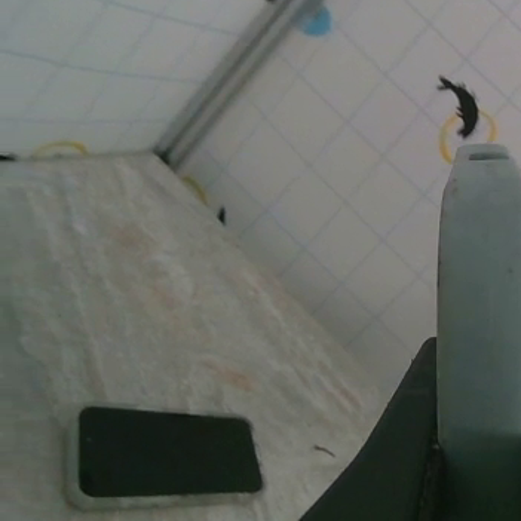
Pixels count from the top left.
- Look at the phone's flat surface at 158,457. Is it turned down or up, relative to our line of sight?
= Up
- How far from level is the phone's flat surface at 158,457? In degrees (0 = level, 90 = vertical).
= 2°
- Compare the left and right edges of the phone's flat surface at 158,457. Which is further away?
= Right
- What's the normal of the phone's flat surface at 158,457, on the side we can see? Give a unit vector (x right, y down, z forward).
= x=0.58, y=-0.64, z=-0.50
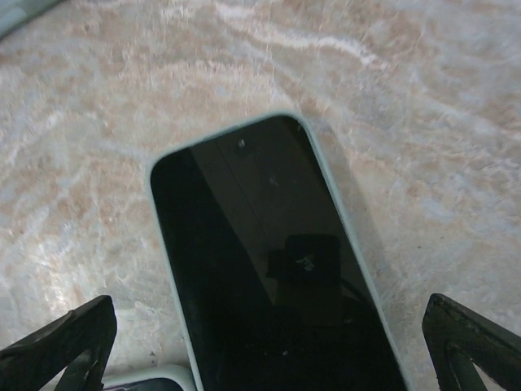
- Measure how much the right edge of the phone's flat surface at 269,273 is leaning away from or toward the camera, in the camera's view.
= Toward by 4°
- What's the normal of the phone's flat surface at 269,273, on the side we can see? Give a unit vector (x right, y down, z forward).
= x=-0.10, y=-0.20, z=-0.97
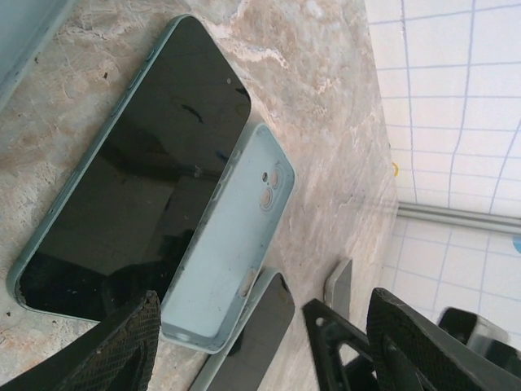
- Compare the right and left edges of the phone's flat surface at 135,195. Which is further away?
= Right
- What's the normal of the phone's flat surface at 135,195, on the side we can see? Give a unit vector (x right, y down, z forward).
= x=0.82, y=0.15, z=-0.56
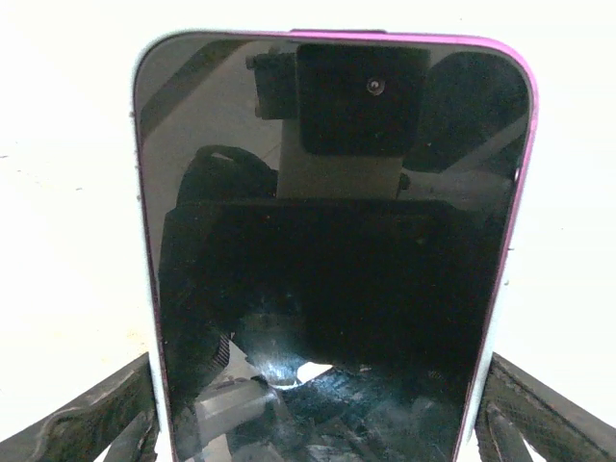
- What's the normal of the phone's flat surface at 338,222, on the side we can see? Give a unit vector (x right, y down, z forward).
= x=-0.05, y=0.25, z=-0.97
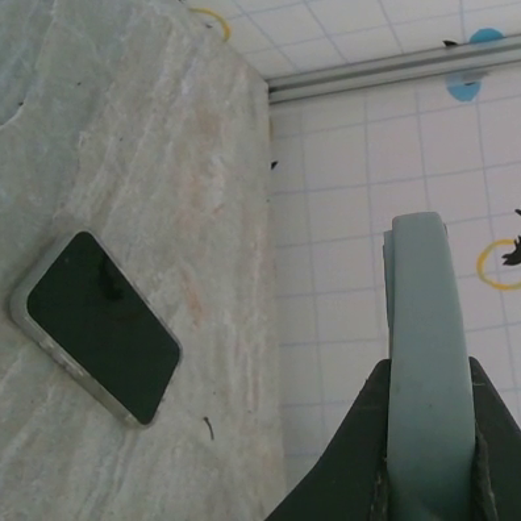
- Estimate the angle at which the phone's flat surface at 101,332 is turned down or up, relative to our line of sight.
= Up by 2°
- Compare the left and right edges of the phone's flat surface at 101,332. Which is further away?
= Right
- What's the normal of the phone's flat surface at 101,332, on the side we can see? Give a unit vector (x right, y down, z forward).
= x=0.90, y=-0.08, z=-0.43
